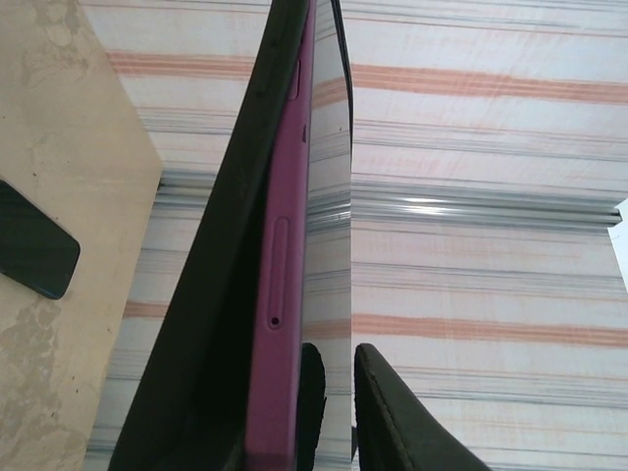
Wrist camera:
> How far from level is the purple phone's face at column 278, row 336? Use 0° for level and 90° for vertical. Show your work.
Normal (right, down, forward): [0.12, -0.35, -0.93]
Up: [1.00, 0.06, 0.01]
Result: 85 degrees
